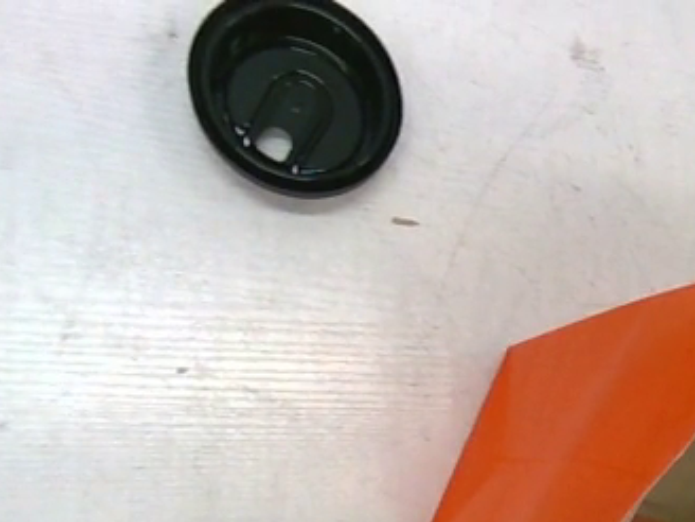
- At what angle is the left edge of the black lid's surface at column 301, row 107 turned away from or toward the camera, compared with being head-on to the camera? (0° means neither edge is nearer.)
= 3 degrees toward.
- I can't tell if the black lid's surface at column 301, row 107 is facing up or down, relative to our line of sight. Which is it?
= Up.
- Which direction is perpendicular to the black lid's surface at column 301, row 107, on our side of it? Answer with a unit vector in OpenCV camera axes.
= [0.09, -0.23, -0.97]
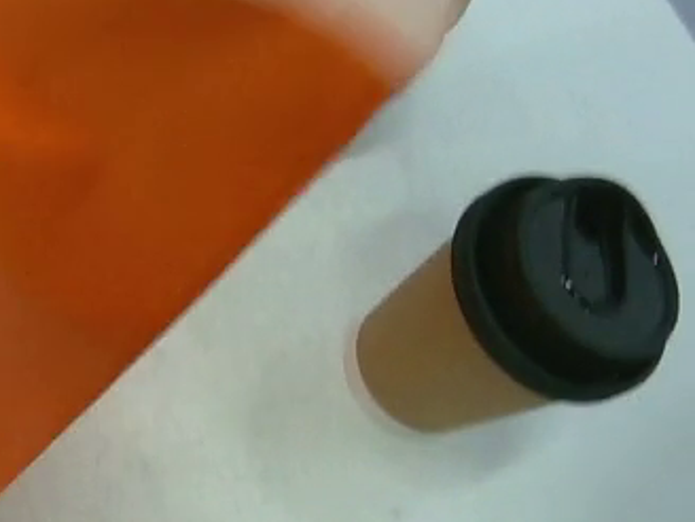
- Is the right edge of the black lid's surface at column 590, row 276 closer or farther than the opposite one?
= Farther.
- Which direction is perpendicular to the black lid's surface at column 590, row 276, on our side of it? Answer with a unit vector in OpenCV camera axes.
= [0.58, -0.41, -0.71]
